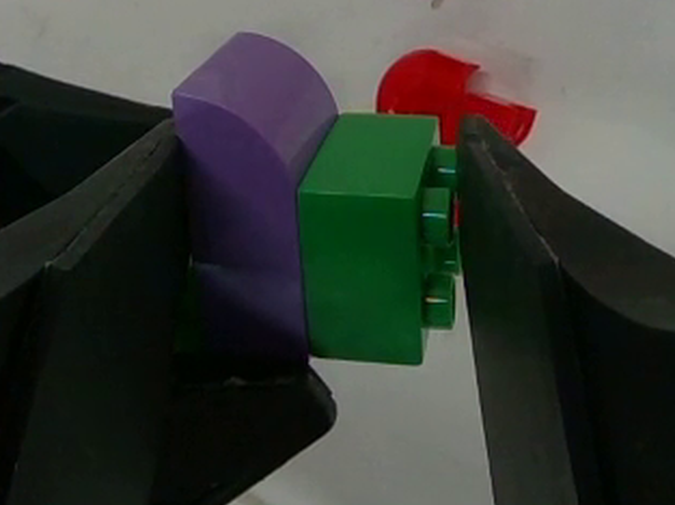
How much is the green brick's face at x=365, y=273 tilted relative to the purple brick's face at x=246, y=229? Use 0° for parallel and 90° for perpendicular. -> 0 deg
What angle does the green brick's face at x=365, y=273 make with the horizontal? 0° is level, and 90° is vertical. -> 32 deg
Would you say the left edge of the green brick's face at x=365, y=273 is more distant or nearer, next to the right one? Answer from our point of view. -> more distant
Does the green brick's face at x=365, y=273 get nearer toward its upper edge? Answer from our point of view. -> yep
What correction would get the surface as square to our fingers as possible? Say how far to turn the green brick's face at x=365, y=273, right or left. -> turn it 15 deg right
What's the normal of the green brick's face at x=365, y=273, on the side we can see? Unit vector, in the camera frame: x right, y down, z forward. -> x=-0.24, y=0.49, z=-0.84
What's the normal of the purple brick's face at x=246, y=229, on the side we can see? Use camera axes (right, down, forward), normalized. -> x=-0.23, y=0.50, z=-0.84
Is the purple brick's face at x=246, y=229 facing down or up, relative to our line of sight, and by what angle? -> 30 deg down
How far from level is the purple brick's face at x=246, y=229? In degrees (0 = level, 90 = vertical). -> 33 deg
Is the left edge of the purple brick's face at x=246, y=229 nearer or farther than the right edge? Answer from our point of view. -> farther
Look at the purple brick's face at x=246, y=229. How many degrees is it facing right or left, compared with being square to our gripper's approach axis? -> 15 deg left
